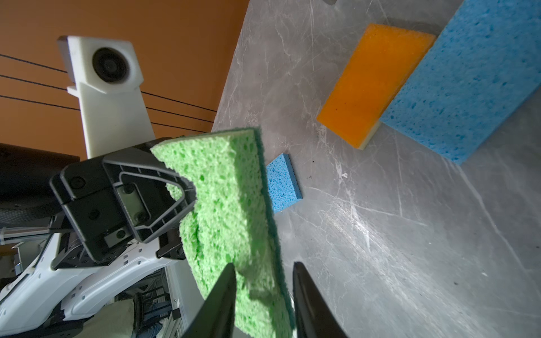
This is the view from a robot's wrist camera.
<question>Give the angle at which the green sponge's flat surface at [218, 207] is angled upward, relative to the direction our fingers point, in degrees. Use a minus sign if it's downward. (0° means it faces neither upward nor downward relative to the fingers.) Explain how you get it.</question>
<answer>Normal (right, down, forward): x=-0.54, y=0.35, z=-0.76
Fingers: x=-0.04, y=-0.47, z=0.88
Result: 3</answer>
